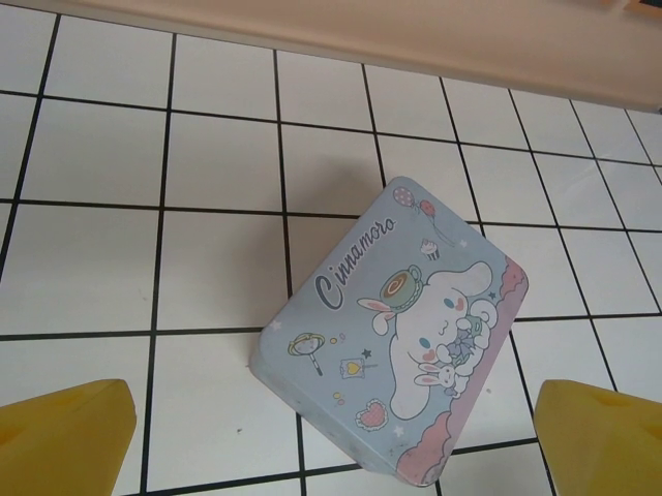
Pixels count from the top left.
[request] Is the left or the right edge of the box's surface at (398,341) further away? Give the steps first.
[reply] Normal (right, down, forward): [0.28, -0.40, -0.87]
Result: Right.
